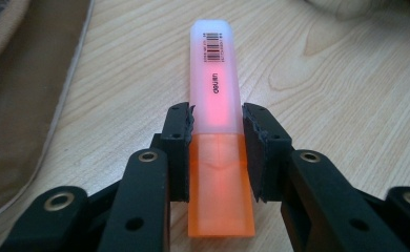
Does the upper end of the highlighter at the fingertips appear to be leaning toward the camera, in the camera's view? no
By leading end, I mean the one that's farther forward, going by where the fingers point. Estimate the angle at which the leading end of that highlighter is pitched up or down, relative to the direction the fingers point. up by 44 deg
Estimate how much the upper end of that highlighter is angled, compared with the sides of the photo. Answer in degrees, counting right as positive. -2
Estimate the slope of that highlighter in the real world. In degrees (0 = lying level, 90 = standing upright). 1 deg
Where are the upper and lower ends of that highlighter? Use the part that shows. x=213, y=19 and x=220, y=237
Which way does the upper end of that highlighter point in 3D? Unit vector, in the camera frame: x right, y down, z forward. (0.00, -0.88, 0.47)
